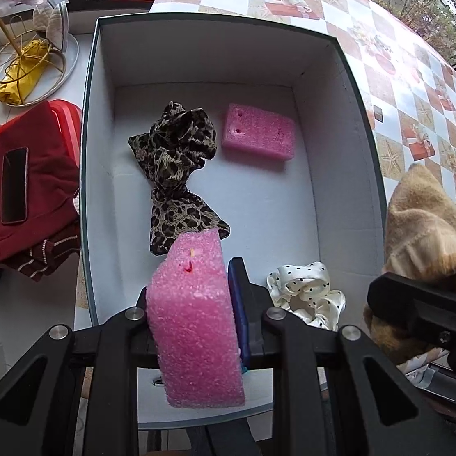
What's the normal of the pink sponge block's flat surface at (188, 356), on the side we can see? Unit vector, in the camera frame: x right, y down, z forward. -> (0.00, 0.13, -0.99)
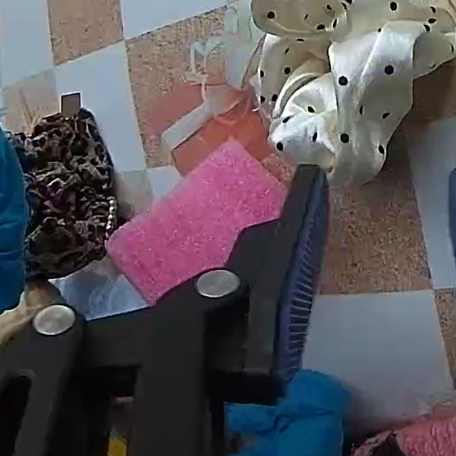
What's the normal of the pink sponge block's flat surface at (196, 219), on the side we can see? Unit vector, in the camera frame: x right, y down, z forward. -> (-0.13, -0.33, -0.93)
